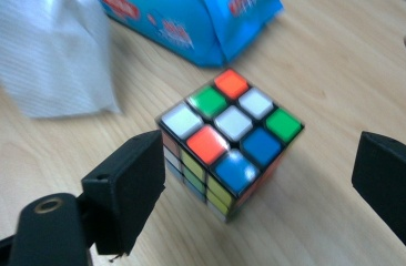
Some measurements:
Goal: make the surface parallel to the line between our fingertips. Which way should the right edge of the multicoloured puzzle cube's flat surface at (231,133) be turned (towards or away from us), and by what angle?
turn it 7 degrees towards us

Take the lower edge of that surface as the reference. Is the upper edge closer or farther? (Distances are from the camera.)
farther

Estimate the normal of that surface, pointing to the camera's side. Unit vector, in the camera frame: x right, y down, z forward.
(0.01, -0.51, -0.86)

